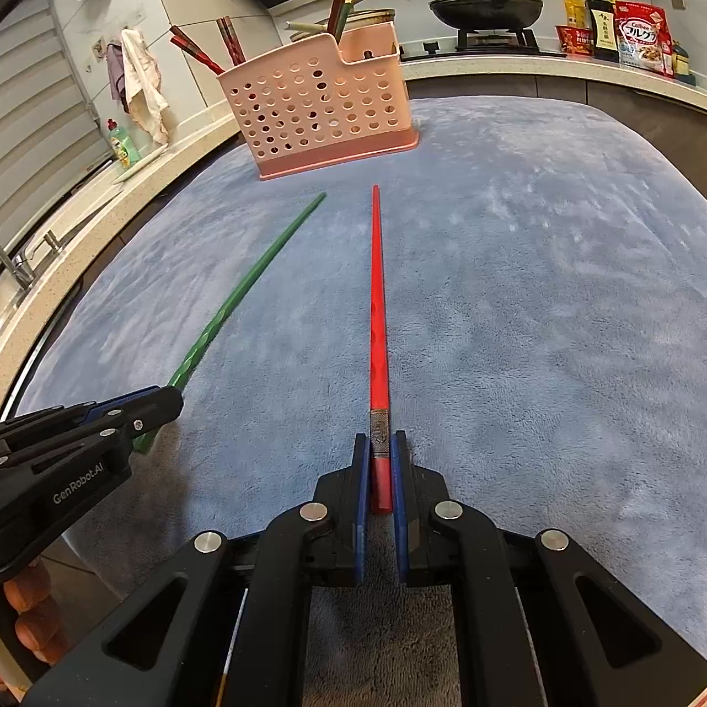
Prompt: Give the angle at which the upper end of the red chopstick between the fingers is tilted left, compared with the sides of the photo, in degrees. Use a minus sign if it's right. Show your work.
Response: Ends: upper (375, 185); lower (382, 514)
Result: 1

